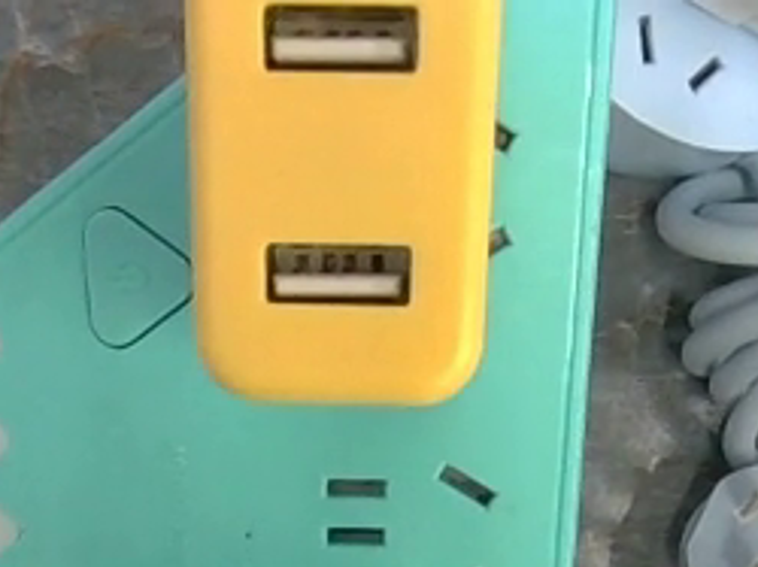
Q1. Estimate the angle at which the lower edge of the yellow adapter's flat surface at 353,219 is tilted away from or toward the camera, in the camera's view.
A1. 3 degrees toward the camera

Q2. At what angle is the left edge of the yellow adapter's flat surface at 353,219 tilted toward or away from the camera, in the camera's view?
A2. 3 degrees away from the camera

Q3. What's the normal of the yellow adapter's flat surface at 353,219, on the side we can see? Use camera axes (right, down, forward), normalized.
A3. (-0.03, -0.01, -1.00)

